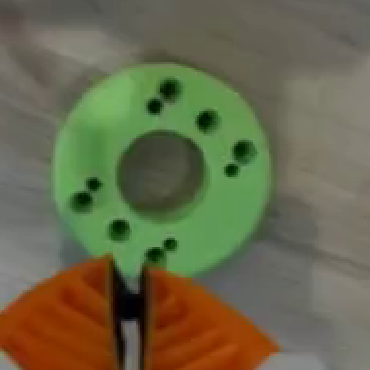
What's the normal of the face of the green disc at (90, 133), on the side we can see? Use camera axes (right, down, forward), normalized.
(0.11, 0.22, -0.97)
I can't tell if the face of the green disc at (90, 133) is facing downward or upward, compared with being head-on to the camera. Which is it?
down
